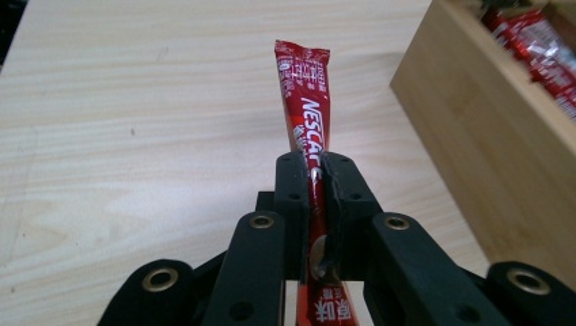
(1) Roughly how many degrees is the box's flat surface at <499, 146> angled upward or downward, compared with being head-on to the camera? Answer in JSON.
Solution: {"direction": "down", "degrees": 7}
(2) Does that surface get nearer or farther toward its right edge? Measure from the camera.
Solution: nearer
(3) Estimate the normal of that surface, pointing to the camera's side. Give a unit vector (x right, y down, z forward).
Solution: (-0.97, 0.12, -0.21)
